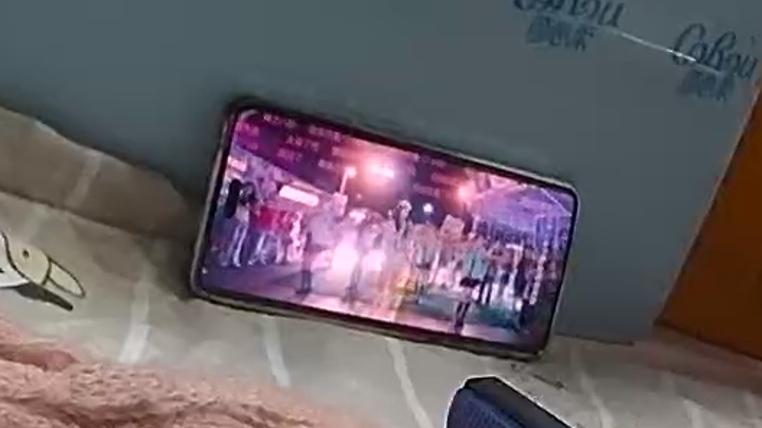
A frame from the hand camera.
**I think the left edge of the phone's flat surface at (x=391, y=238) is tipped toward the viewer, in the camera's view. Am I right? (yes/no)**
Yes

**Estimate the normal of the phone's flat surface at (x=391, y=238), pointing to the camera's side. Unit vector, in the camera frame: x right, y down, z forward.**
(0.47, -0.01, -0.88)

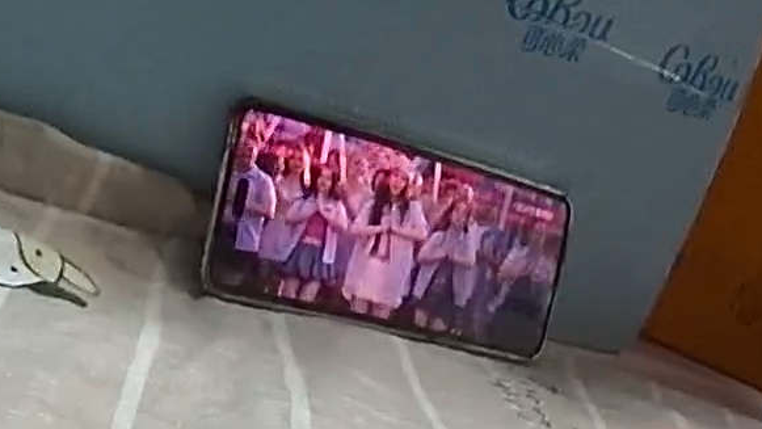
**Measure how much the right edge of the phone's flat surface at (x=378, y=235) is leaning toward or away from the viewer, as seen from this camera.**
29 deg away

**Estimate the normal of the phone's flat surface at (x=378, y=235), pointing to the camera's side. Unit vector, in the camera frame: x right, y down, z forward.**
(0.48, -0.02, -0.88)

